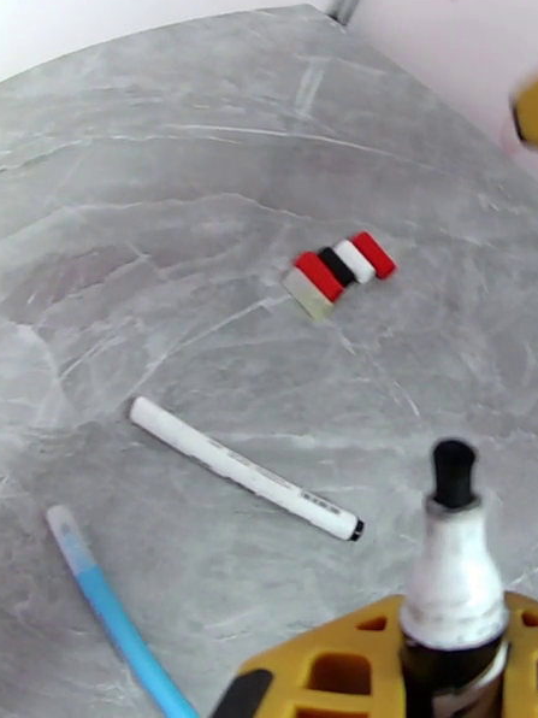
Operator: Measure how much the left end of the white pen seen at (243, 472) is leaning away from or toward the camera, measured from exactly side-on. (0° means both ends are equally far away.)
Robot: 4 degrees away from the camera
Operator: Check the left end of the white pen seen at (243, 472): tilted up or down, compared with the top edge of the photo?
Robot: Up
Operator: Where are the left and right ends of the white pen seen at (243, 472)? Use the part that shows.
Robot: (130, 407) and (362, 531)
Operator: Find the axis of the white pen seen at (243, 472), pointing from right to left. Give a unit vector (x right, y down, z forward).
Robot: [-0.88, -0.46, 0.11]
